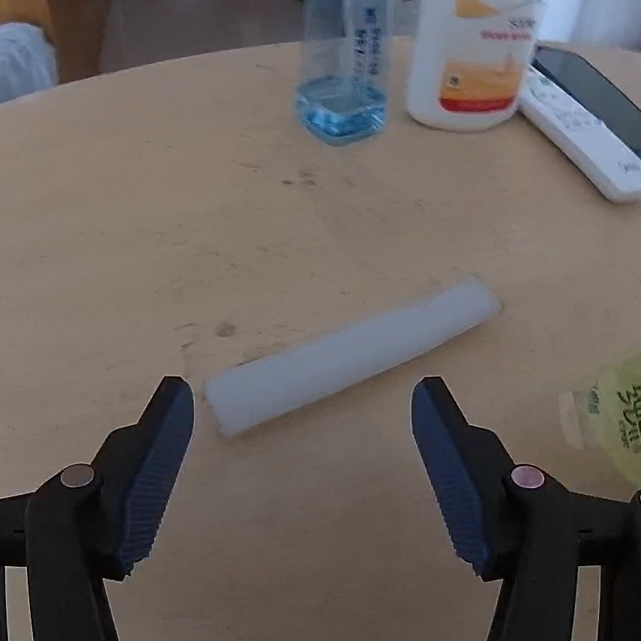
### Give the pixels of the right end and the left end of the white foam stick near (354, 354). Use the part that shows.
(493, 290) and (211, 411)

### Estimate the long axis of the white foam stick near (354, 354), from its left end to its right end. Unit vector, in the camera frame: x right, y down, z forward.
(0.90, -0.35, 0.27)

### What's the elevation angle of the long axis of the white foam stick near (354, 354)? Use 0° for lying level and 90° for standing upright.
1°.

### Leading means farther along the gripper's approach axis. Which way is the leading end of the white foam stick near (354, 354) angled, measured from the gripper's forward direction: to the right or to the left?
Right.

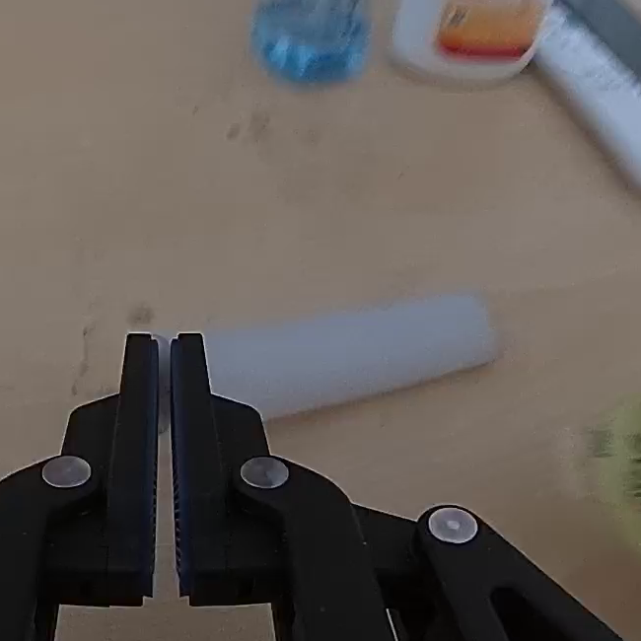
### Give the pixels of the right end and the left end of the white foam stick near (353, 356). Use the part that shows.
(495, 322) and (209, 382)

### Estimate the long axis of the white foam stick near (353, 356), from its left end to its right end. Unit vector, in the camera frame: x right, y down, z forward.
(0.93, -0.16, 0.32)

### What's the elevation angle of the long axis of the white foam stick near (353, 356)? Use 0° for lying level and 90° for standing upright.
1°.

